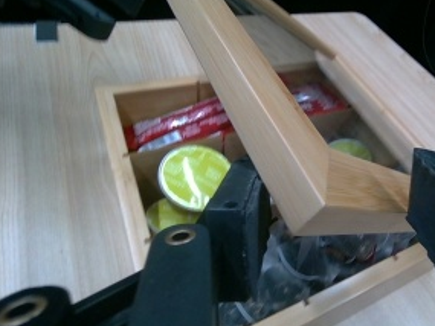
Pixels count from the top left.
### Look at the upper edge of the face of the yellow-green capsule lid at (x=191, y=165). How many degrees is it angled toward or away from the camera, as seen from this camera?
Away from the camera by 33 degrees

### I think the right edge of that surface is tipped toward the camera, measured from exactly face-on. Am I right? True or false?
False

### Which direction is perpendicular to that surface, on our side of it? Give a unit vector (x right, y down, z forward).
(0.25, -0.54, -0.80)

